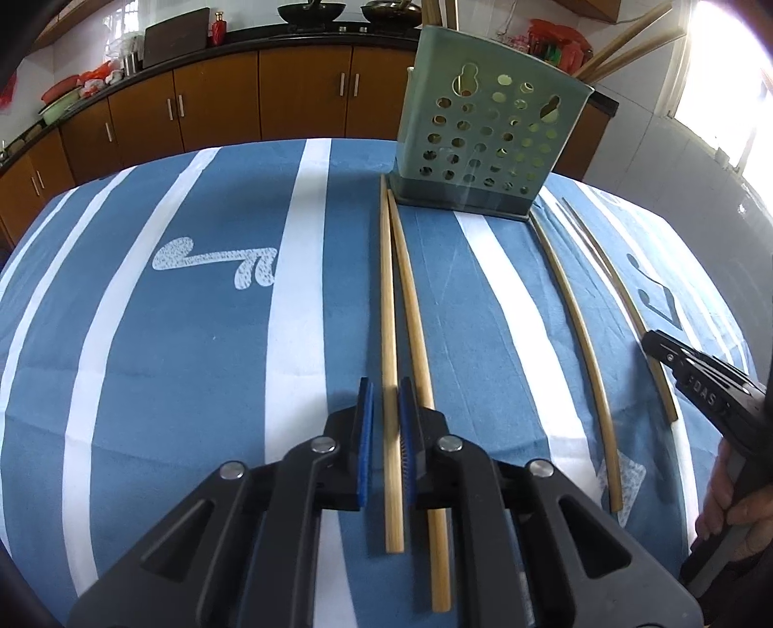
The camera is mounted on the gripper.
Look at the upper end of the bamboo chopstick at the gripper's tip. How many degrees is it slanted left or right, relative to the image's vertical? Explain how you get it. Ends: upper (382, 175); lower (395, 553)
Result: Left by 2°
